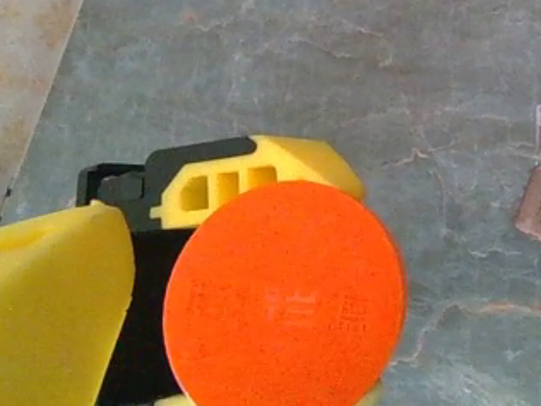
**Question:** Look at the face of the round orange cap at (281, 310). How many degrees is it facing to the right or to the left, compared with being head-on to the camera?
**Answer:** to the left by 8°

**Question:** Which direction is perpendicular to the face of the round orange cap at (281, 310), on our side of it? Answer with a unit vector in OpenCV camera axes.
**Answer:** [-0.16, -0.13, -0.98]

